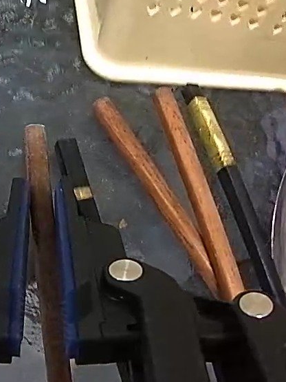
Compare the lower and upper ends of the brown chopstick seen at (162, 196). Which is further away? the upper end
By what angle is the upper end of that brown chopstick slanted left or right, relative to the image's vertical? left by 32 degrees
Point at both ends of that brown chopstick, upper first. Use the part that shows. (99, 98) and (222, 294)
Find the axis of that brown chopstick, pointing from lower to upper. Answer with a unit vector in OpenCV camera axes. (-0.52, -0.83, 0.20)
